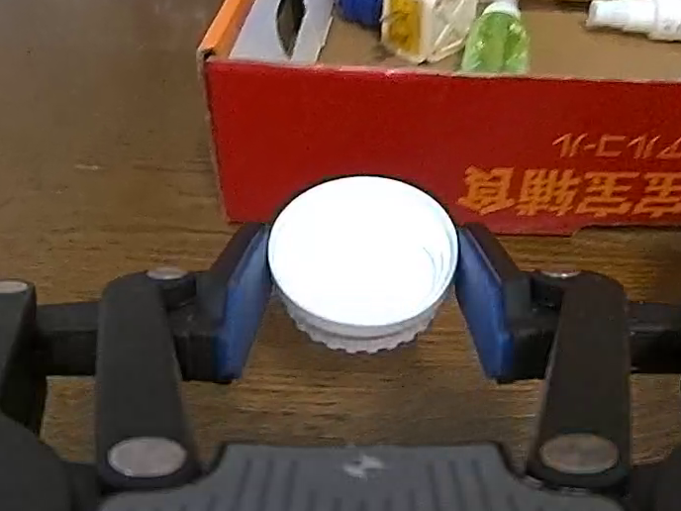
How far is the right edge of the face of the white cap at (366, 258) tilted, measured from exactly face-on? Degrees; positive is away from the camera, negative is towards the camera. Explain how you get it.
Normal (right, down, forward): [-0.04, -0.61, -0.79]
Result: -1
